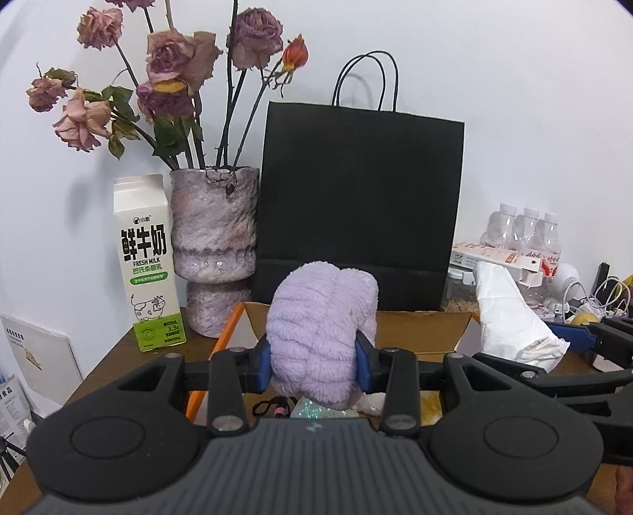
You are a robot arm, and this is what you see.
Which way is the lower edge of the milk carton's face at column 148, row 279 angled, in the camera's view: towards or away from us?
Away

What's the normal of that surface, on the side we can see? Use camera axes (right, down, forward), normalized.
x=0.58, y=0.26, z=-0.77

